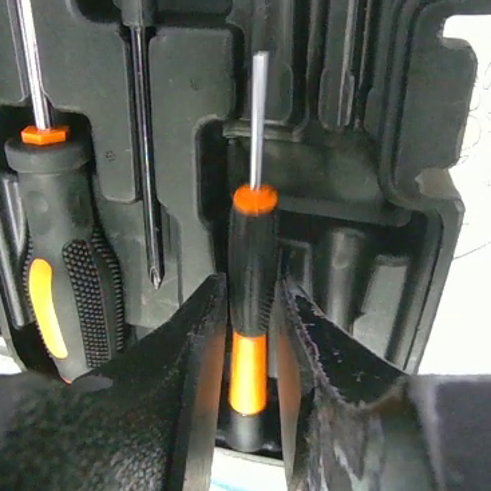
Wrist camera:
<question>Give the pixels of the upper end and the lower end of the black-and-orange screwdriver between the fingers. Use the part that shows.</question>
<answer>(x=261, y=52) and (x=246, y=451)</answer>
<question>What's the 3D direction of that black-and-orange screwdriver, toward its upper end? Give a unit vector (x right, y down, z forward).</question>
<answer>(0.03, -0.89, -0.45)</answer>
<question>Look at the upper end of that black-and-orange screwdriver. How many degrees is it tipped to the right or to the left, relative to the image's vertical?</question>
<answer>2 deg to the right</answer>
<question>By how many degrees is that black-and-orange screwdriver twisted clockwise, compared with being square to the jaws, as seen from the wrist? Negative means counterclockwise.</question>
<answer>3</answer>
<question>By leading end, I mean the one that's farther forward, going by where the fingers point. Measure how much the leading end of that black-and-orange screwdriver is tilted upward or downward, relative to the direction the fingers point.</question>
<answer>64 deg upward</answer>
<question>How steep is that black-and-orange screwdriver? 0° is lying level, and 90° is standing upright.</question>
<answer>3 deg</answer>
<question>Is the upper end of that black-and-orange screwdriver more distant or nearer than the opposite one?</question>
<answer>nearer</answer>
